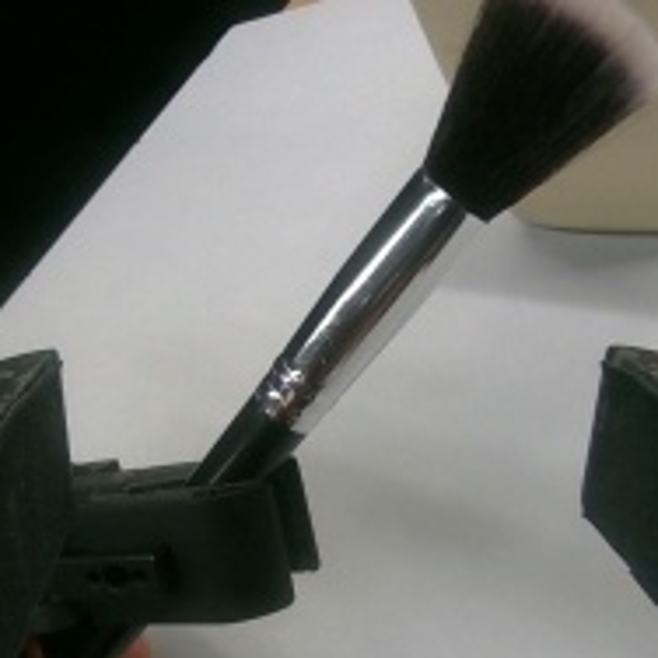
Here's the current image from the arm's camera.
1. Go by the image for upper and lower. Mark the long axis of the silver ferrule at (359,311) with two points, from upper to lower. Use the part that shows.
(454,199) and (270,417)
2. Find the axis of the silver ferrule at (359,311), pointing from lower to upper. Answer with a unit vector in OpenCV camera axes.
[0.61, -0.74, -0.29]
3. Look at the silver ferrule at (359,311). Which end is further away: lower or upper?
the lower end
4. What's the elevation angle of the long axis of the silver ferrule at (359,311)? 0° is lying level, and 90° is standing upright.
20°
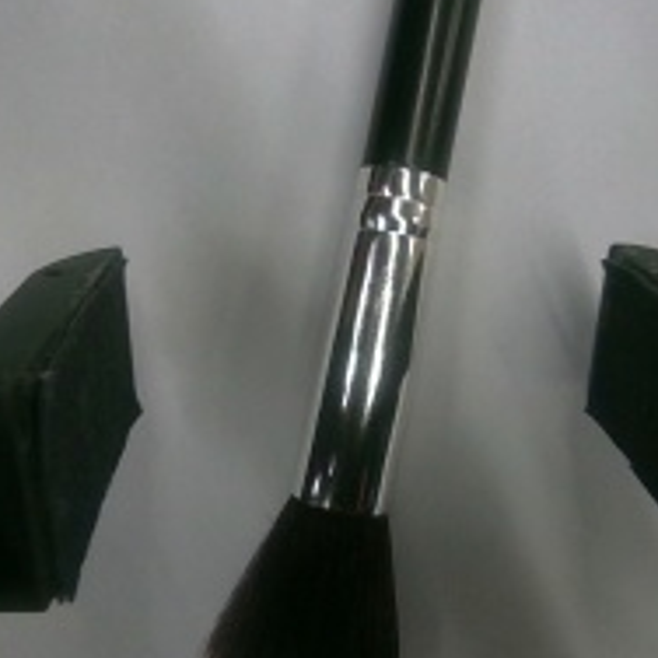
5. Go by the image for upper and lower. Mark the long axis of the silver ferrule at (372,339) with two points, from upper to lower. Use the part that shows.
(404,166) and (340,512)
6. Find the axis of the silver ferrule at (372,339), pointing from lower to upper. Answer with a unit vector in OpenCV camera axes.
[0.19, -0.98, 0.06]
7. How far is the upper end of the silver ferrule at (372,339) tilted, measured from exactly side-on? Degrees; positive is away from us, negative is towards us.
3
